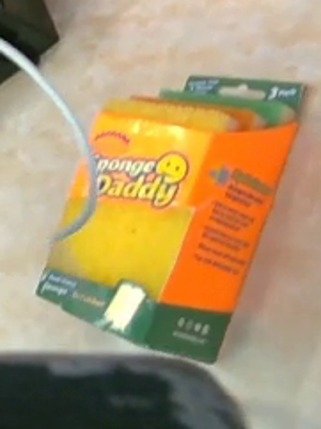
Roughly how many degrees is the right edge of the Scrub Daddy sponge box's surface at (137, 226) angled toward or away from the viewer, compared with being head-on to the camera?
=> Toward by 32°.
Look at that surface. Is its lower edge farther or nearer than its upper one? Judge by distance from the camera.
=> Nearer.
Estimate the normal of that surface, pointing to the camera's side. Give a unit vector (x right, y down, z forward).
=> [-0.49, -0.22, -0.84]
